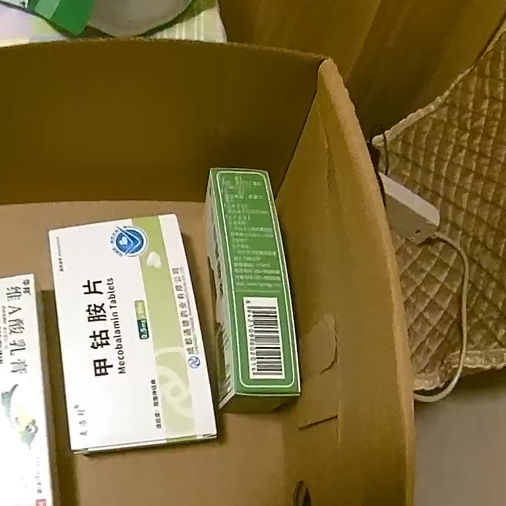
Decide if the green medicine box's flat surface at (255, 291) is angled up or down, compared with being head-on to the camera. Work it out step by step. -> Normal (right, down, forward): x=0.19, y=-0.44, z=-0.88
Result: Up
